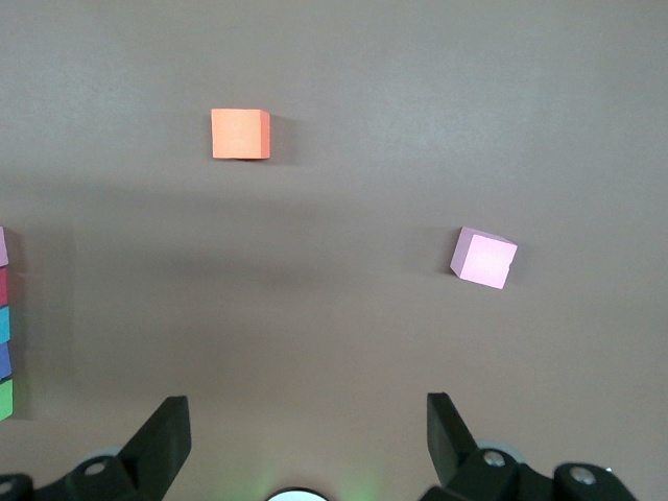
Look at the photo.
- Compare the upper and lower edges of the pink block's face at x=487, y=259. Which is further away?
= lower
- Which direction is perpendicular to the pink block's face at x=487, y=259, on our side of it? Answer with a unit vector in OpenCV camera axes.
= x=-0.07, y=0.22, z=-0.97
